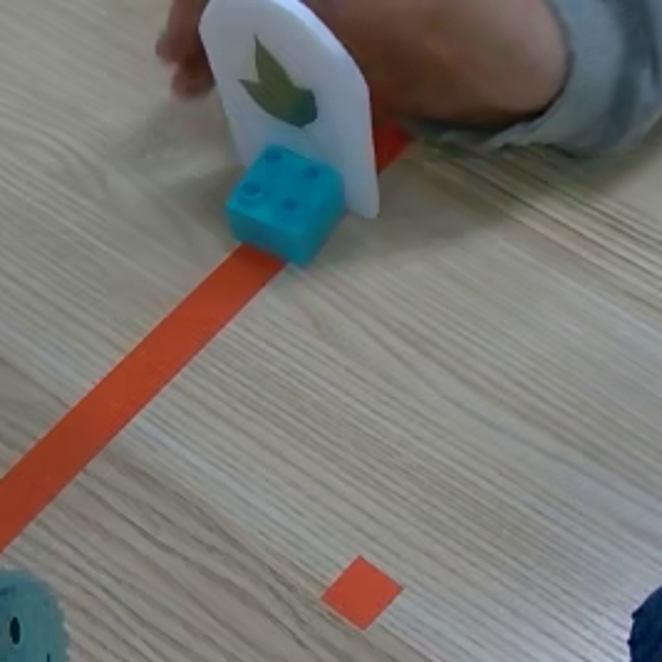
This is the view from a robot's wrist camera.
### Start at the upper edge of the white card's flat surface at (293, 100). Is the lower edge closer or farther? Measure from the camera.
Farther

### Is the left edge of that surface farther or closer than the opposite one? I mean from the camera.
Farther

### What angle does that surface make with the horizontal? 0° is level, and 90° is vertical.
84 degrees

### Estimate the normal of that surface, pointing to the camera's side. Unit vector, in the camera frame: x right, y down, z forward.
x=-0.44, y=0.79, z=-0.42

